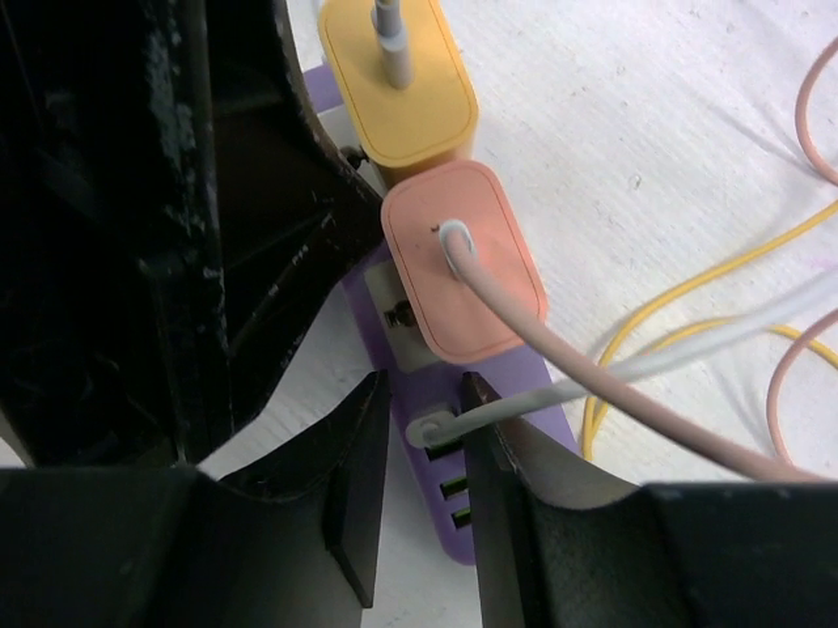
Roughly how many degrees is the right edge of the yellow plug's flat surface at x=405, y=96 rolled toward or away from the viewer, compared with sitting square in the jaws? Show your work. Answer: Normal (right, down, forward): x=-0.06, y=-0.02, z=-1.00
Line between the fingertips: x=1.00, y=0.00, z=-0.02
Result: 2 deg toward the viewer
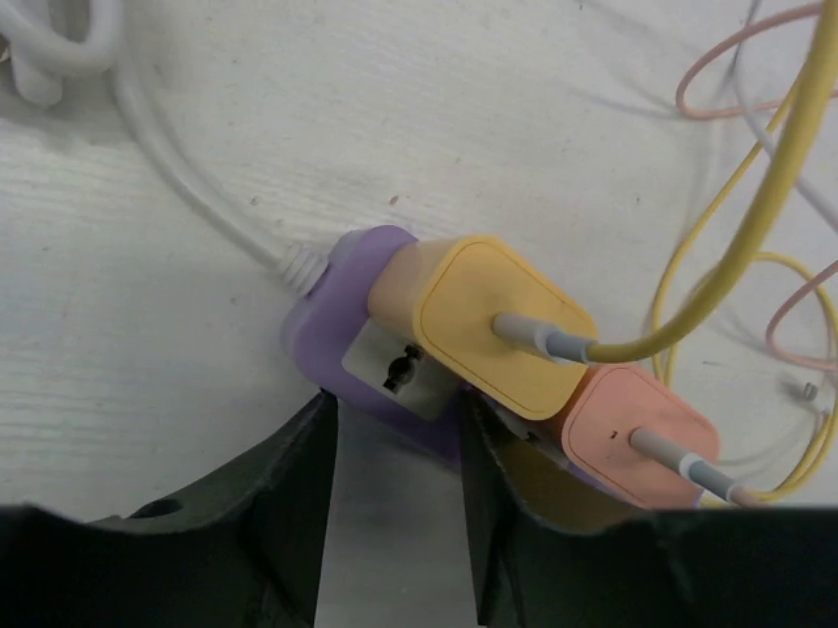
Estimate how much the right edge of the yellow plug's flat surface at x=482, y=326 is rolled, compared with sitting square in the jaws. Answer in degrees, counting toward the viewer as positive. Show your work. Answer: Normal (right, down, forward): x=0.25, y=0.10, z=-0.96
Line between the fingertips: x=1.00, y=0.00, z=0.00
Result: -14
